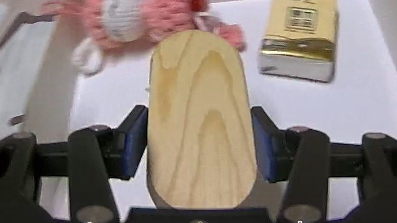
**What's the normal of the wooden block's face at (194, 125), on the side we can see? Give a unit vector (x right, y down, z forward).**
x=-0.03, y=-0.49, z=-0.87

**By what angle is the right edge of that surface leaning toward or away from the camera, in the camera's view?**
toward by 2 deg

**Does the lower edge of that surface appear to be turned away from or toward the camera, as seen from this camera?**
toward

